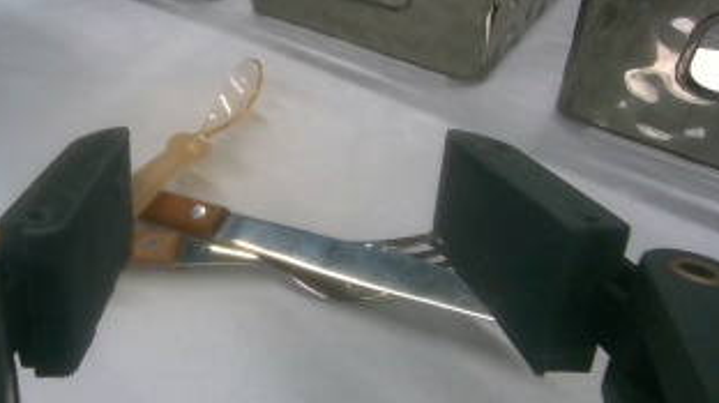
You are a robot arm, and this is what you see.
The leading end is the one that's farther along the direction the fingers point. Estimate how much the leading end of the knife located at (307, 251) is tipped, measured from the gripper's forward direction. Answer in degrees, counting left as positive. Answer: 63
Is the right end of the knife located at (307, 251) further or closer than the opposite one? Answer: closer
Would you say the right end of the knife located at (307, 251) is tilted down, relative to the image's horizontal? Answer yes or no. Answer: yes
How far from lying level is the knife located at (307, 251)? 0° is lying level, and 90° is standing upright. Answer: 3°
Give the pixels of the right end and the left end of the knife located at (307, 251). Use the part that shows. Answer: (492, 302) and (143, 205)
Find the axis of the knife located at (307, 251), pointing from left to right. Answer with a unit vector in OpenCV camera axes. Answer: [0.96, 0.21, -0.17]
